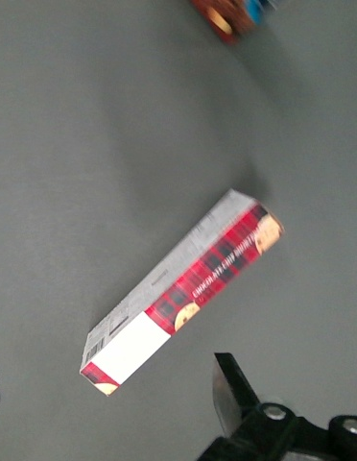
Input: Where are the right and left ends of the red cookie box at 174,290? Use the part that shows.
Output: 263,206 and 83,376
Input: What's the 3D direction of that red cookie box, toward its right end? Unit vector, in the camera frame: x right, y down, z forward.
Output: [0.71, -0.70, -0.02]
